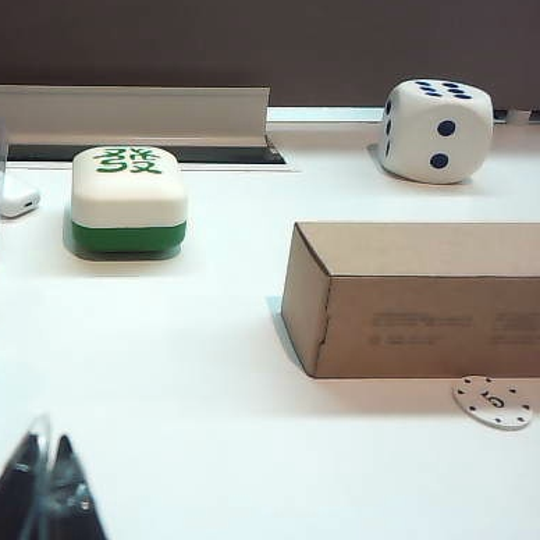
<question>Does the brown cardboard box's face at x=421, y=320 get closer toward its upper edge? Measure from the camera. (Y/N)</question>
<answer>Y</answer>
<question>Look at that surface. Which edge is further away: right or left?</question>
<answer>Right.</answer>
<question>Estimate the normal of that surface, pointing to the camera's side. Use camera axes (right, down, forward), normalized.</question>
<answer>x=0.25, y=0.49, z=-0.84</answer>
